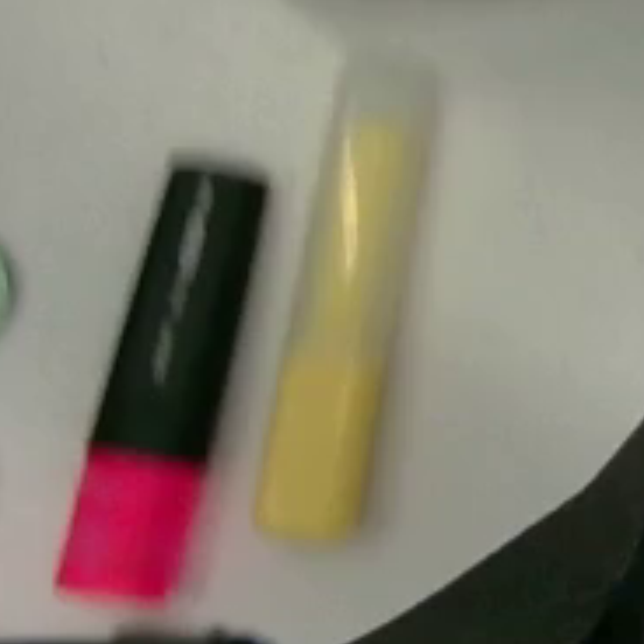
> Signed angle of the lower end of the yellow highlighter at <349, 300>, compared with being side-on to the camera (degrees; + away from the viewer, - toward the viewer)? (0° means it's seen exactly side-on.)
-6
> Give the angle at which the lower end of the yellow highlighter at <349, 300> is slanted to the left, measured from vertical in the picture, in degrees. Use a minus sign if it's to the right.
11
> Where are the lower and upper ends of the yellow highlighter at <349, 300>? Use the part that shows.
<303, 543> and <395, 67>
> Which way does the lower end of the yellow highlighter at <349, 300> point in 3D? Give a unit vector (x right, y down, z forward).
[-0.17, 0.98, -0.09]
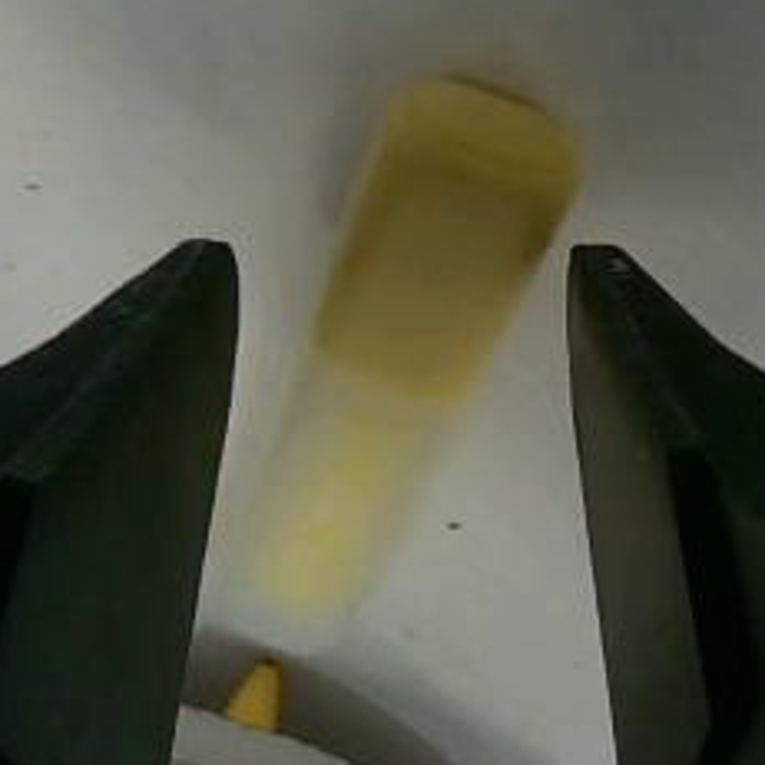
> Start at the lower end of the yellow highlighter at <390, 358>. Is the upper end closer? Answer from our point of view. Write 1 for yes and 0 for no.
1
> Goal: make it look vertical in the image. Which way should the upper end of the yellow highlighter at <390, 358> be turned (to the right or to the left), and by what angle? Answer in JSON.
{"turn": "left", "degrees": 23}
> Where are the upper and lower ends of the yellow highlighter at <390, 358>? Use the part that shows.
<504, 94> and <269, 641>
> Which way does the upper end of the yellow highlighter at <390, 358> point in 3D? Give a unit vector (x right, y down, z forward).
[0.24, -0.56, -0.79]
